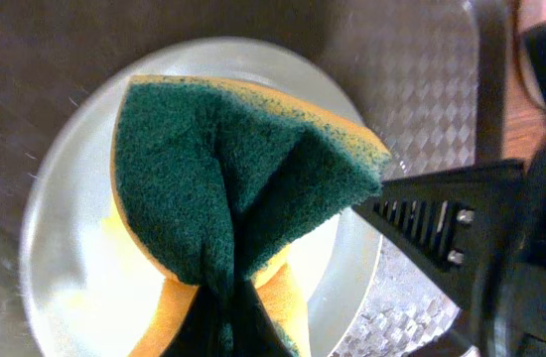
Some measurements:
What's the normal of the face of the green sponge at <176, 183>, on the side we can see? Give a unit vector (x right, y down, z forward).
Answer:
[0.17, -0.03, -0.98]
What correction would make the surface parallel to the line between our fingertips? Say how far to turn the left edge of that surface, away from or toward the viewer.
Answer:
turn it away from the viewer by 2 degrees
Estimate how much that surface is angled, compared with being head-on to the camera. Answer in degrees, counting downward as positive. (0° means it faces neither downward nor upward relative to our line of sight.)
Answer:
-1
